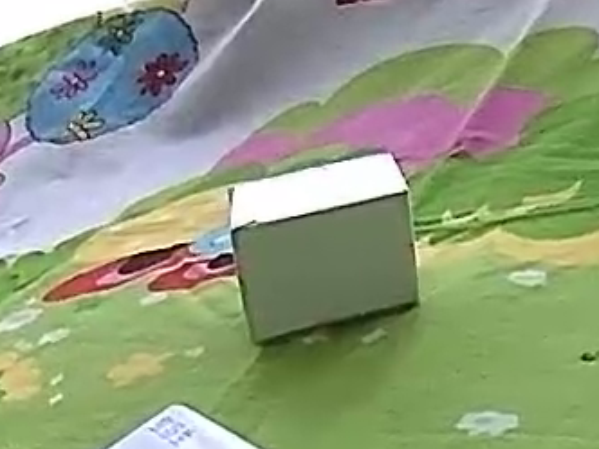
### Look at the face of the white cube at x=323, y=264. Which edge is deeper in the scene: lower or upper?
Lower.

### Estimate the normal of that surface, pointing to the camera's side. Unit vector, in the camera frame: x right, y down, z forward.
x=0.01, y=0.29, z=-0.96

